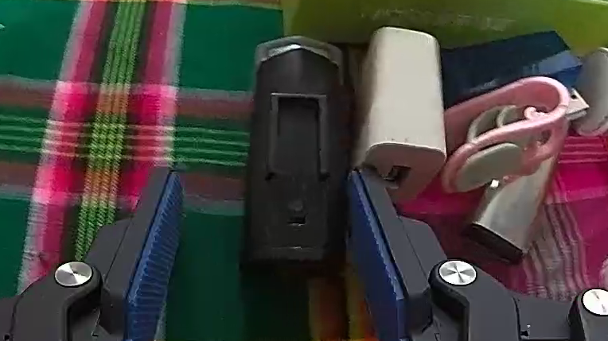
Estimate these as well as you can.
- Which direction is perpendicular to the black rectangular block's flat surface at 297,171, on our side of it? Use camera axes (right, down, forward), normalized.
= (0.09, -0.36, -0.93)
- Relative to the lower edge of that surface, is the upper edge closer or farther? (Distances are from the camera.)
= Farther
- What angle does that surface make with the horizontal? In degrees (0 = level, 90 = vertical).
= 8°
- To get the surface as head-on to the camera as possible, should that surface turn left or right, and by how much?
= Turn it 5° left
